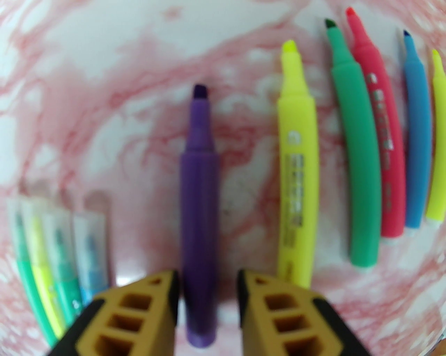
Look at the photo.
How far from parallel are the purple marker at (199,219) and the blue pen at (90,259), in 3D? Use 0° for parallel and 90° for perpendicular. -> 8 degrees
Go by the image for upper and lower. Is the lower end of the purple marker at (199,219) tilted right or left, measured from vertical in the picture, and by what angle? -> 0 degrees
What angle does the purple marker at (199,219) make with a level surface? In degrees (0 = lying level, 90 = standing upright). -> 2 degrees
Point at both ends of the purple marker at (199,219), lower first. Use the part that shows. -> (201,347) and (199,84)
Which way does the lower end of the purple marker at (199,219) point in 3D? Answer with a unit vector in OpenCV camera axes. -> (0.00, 1.00, 0.06)
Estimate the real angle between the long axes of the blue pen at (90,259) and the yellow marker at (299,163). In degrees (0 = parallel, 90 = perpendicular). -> 8 degrees
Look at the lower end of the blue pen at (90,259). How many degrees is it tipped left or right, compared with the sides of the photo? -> 4 degrees right
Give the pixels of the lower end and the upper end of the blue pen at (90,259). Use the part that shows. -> (95,306) and (89,211)
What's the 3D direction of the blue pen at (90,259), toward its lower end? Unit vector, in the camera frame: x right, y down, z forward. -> (-0.05, 1.00, -0.06)
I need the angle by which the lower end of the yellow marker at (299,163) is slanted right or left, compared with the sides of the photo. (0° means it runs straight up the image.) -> 1 degree right
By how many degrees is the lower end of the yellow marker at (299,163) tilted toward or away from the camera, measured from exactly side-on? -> 1 degree away from the camera
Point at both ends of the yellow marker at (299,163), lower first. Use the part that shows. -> (291,287) and (287,40)
